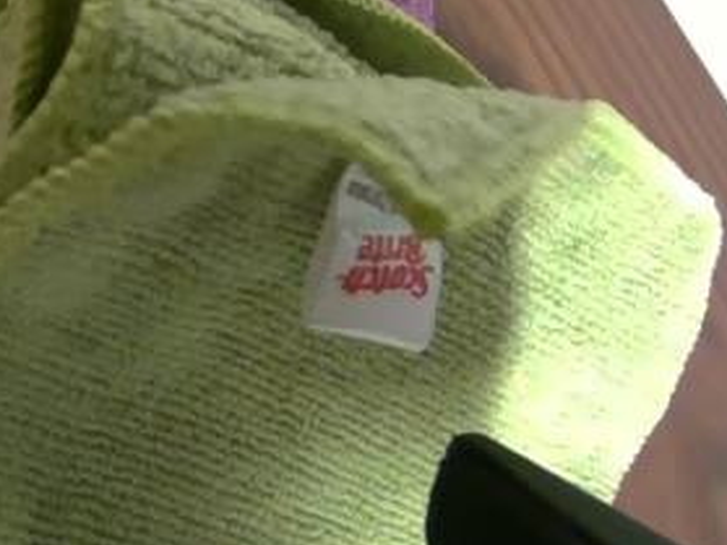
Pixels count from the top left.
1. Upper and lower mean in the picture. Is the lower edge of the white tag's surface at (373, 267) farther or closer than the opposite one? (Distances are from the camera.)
farther
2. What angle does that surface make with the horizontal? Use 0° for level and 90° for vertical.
22°
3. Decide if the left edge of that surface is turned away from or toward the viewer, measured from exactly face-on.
toward
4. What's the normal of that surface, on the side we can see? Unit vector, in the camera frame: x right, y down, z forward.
x=0.54, y=0.39, z=-0.74
